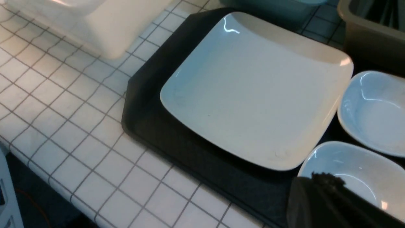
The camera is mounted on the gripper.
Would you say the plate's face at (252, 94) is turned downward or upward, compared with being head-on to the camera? Up.
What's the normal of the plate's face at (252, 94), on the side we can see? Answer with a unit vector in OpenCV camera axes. [-0.07, -0.49, -0.87]
